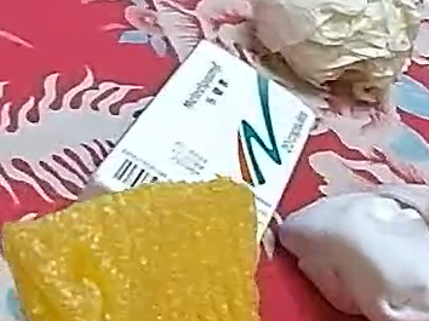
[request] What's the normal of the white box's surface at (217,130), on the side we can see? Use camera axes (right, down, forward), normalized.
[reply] (0.44, -0.63, -0.64)
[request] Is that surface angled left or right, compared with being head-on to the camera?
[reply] Right
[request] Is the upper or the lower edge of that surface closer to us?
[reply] Lower
